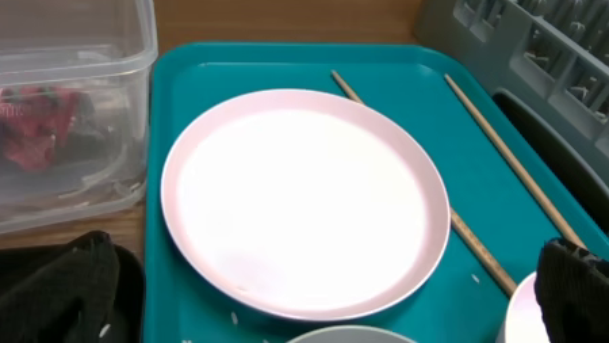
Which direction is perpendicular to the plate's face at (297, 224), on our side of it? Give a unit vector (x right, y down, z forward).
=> [0.15, -0.65, -0.74]
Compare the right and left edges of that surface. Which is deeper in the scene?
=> the right edge
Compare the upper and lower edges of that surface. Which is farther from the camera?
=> the upper edge
